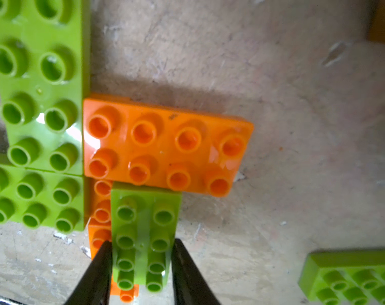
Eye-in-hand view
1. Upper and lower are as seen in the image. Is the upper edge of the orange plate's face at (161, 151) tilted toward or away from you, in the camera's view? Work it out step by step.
Normal (right, down, forward): x=0.19, y=0.40, z=-0.90
Result: Toward.
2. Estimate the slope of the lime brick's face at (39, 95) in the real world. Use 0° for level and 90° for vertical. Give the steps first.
Normal (right, down, forward): x=0.21, y=0.40, z=-0.89
Up: x=0.21, y=0.41, z=-0.89
Result: 1 degree.
